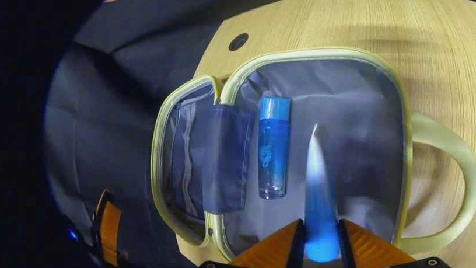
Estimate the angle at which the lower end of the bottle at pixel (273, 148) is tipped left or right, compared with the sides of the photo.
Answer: left by 1°
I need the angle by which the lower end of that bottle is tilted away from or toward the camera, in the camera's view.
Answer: toward the camera by 7°
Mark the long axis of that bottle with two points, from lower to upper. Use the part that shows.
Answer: (273, 198) and (275, 97)
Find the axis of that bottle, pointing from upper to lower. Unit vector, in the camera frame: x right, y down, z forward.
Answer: (-0.06, 0.98, -0.19)
